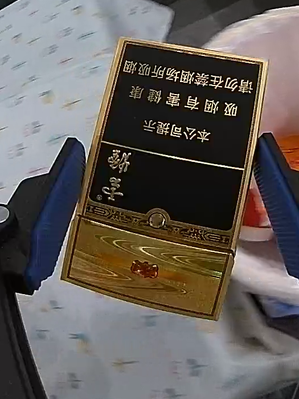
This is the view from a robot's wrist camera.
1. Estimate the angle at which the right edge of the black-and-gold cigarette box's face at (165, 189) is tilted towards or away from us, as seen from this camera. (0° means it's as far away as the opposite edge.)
Towards us by 8 degrees.
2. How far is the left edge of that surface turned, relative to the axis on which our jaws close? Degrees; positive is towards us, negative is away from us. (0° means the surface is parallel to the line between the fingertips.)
-7
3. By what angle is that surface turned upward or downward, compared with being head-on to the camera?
Downward by 1 degree.
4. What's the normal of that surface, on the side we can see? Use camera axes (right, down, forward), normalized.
[-0.18, 0.04, -0.98]
